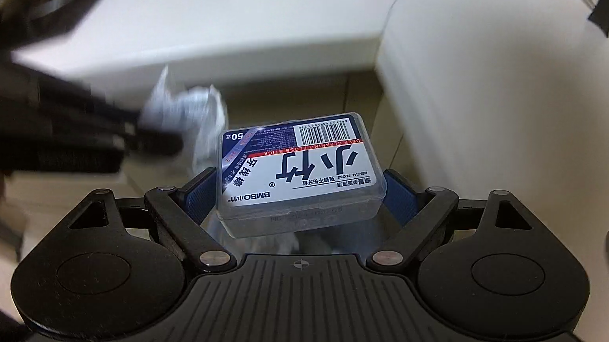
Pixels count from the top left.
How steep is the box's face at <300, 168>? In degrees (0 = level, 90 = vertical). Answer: 2°.
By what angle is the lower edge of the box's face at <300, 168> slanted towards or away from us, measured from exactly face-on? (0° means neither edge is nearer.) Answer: Towards by 32°.
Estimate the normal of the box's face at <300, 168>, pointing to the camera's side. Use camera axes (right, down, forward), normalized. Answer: [-0.03, -0.52, -0.86]
